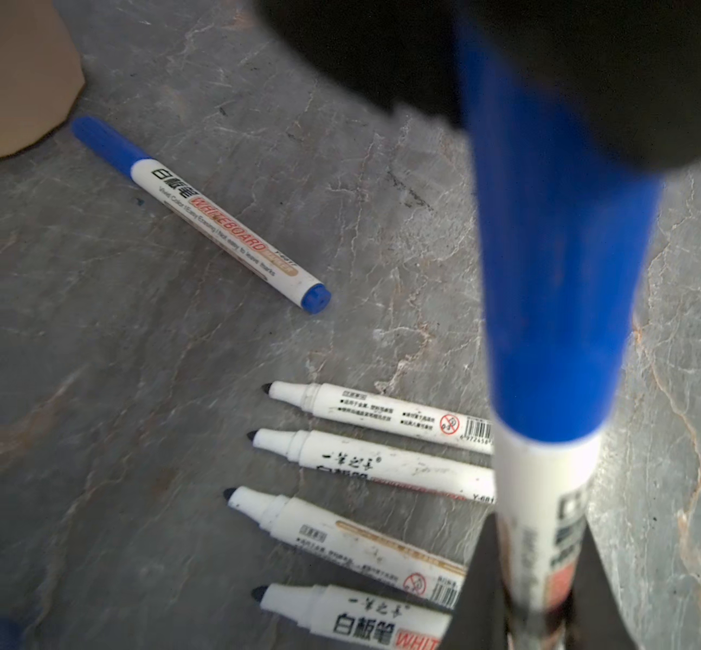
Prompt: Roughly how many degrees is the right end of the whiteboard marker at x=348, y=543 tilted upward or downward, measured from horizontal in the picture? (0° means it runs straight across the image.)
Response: Downward by 22 degrees.

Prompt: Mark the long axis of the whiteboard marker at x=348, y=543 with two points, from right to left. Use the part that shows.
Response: x=460, y=588 and x=224, y=492

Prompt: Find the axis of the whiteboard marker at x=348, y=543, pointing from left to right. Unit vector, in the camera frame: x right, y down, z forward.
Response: x=0.86, y=0.40, z=-0.33

